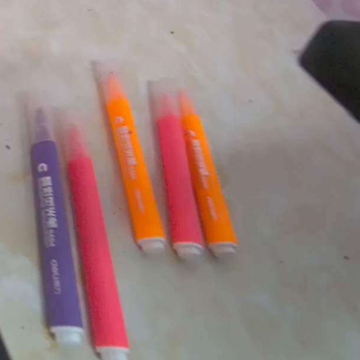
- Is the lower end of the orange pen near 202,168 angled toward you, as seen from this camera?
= Yes.
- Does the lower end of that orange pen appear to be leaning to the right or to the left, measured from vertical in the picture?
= To the right.
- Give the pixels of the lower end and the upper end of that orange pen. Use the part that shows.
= 225,257 and 182,89
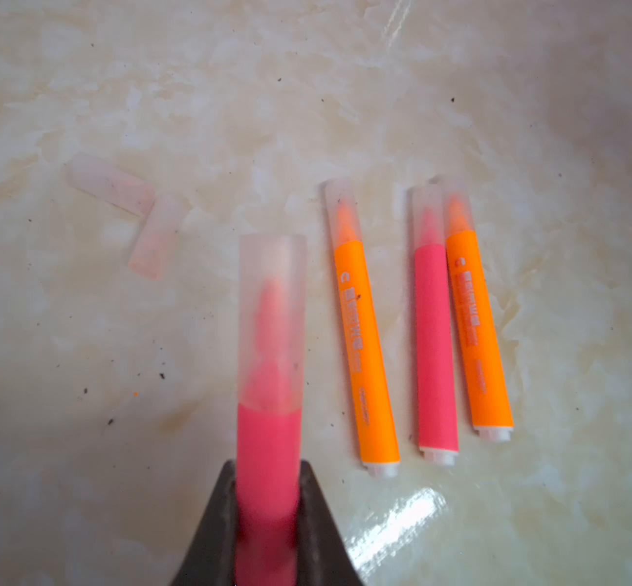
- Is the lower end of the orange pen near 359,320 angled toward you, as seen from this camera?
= Yes.
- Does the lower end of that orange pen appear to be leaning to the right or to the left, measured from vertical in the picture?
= To the right.
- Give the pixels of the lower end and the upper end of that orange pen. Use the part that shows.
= 381,477 and 339,178
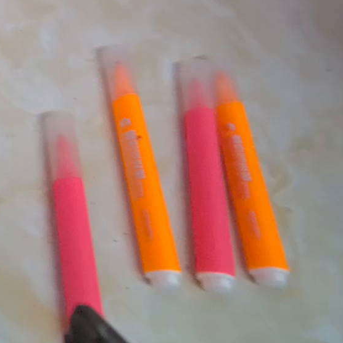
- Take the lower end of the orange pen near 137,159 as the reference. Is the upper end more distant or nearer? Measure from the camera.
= More distant.
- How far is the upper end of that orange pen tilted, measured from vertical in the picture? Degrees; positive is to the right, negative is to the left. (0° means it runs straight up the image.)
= -13
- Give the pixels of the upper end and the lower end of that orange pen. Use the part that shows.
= 112,45 and 165,286
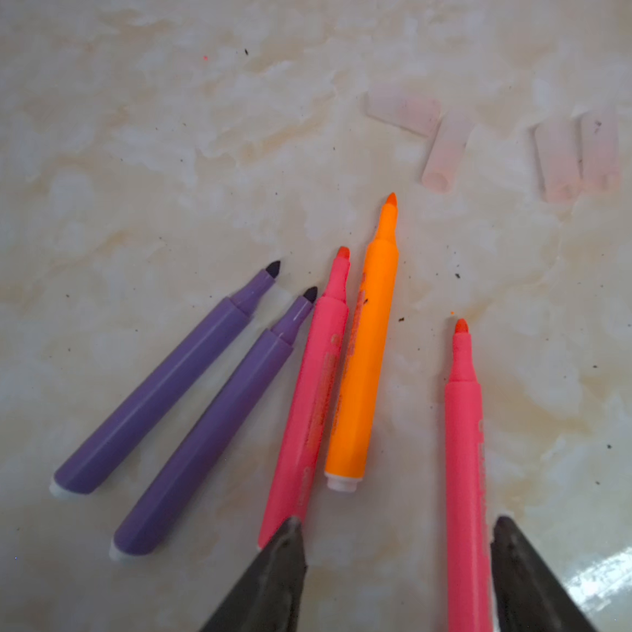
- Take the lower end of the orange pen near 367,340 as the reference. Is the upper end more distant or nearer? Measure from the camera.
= More distant.
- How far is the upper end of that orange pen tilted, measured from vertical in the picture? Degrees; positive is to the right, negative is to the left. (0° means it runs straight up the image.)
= 10
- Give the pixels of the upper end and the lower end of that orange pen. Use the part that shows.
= 394,193 and 339,491
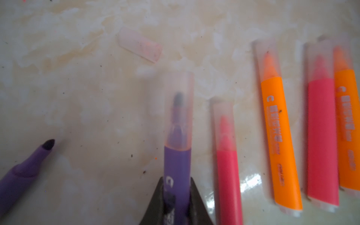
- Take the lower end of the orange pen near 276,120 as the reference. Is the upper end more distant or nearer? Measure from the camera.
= More distant.
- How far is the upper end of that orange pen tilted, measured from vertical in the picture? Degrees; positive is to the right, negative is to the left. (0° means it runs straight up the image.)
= -8
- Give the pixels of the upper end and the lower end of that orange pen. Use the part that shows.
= 265,39 and 290,215
